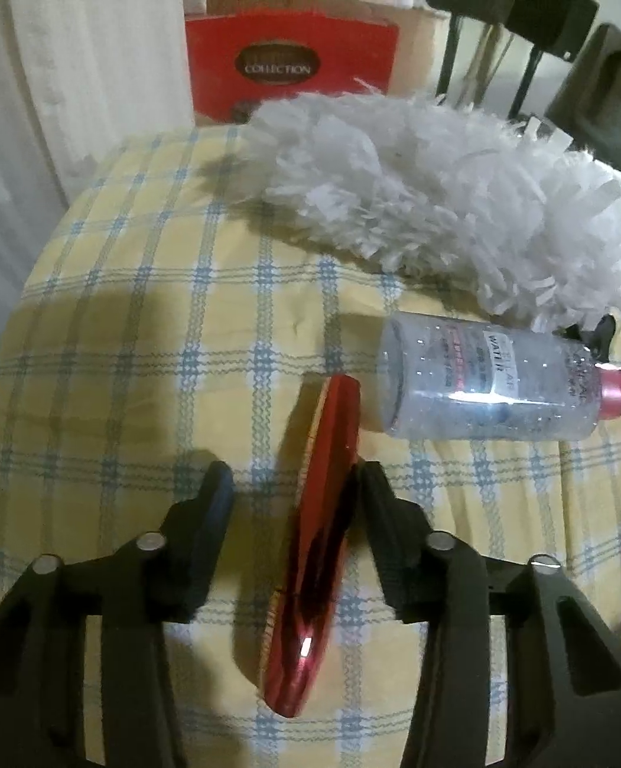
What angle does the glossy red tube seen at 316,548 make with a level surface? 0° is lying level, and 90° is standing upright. 2°.
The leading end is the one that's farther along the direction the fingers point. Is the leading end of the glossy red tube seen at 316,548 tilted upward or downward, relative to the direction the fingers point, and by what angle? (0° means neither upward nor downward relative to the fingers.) 48° upward.
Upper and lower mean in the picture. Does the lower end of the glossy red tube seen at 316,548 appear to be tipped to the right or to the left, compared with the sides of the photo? To the left.
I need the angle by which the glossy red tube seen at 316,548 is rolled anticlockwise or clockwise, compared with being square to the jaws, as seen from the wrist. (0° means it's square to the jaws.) 14° clockwise.
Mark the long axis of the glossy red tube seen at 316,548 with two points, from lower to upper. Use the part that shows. 280,716 and 345,374
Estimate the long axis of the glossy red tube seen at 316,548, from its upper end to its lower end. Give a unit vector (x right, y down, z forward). (-0.17, 0.88, -0.44)
